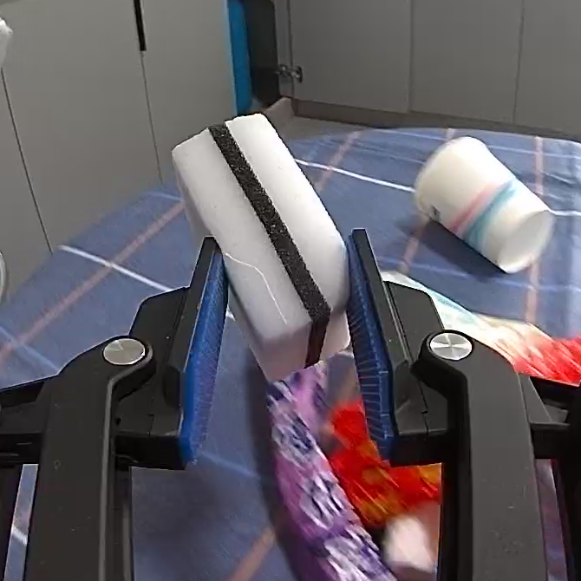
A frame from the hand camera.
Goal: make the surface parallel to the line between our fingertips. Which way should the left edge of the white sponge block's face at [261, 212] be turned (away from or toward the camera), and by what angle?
0 deg
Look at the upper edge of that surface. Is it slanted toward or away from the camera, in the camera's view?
away from the camera
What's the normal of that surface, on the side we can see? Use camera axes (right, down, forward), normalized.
x=0.02, y=-0.30, z=-0.95
